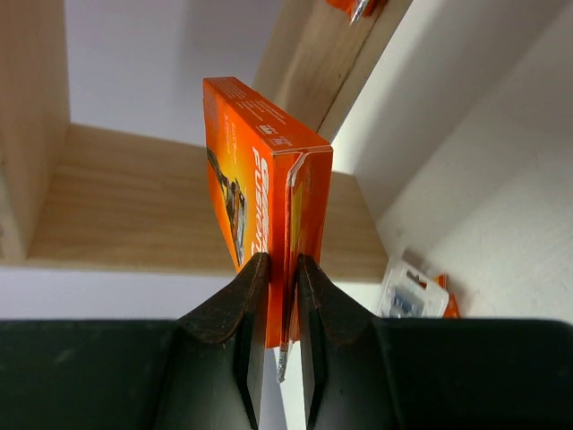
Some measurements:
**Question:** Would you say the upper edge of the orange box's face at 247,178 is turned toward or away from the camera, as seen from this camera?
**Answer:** Toward the camera

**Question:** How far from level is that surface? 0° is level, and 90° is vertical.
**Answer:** 14 degrees

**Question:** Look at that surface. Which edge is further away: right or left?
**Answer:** The left edge

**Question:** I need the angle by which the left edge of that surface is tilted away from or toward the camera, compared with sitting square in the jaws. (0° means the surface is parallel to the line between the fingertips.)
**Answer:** 71 degrees away from the camera

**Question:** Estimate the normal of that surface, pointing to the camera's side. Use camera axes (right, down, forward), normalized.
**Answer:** x=-0.94, y=0.12, z=-0.32

